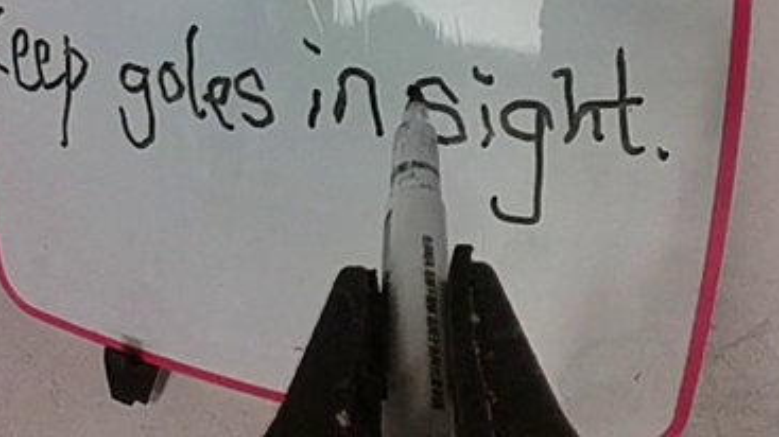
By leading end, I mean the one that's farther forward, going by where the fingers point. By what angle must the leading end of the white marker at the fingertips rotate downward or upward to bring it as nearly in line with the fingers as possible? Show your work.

Ends: upper <416, 100>; lower <413, 436>
Axis, lower to upper (right, down, forward): (0.04, -0.59, 0.81)
Fingers: (0.02, -0.75, 0.66)
Result: turn it 13° up

